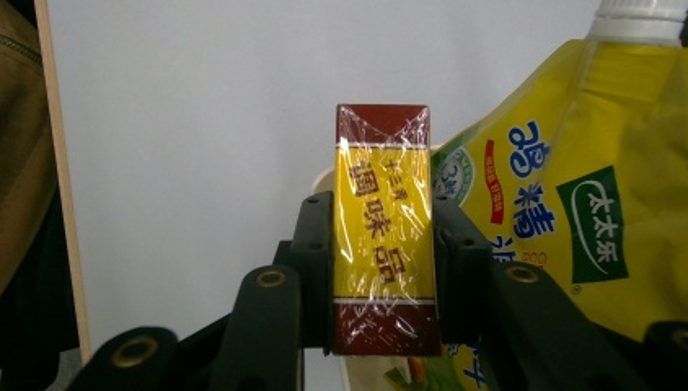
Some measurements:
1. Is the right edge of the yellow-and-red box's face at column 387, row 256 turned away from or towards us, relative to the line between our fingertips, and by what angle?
0°
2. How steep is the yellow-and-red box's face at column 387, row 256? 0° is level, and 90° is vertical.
10°
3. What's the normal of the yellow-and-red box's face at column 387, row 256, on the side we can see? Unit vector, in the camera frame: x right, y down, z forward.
(0.00, -0.23, -0.97)
